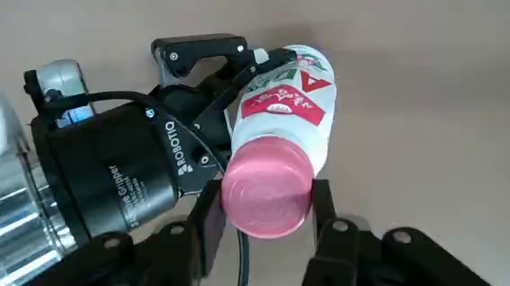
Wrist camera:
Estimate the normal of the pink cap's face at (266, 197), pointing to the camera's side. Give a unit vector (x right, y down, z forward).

x=-0.11, y=0.28, z=-0.95

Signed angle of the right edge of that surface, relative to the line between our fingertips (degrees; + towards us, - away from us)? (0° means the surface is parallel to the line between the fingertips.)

1

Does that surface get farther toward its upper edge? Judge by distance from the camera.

nope

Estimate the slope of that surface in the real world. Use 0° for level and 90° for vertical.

9 deg

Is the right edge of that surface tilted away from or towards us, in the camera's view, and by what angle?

towards by 5 deg

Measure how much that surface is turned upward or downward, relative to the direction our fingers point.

up by 2 deg

